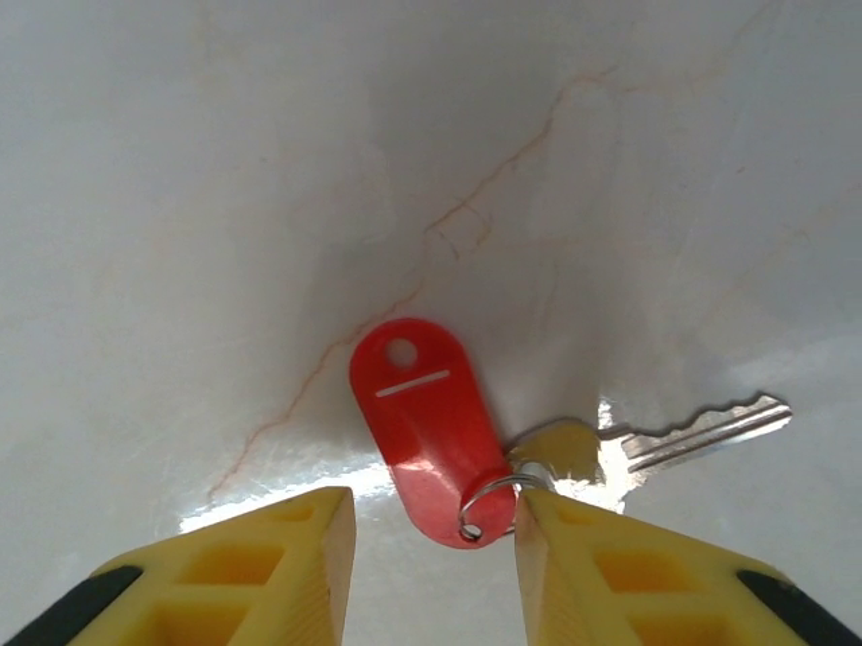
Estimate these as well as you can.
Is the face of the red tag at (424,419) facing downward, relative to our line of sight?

Yes.

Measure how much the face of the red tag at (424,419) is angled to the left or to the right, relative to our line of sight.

Left by 5°.

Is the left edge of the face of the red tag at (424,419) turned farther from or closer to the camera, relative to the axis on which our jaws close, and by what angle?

Farther by 3°.

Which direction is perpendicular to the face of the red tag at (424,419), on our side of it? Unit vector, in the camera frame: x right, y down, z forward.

[-0.06, 0.30, -0.95]

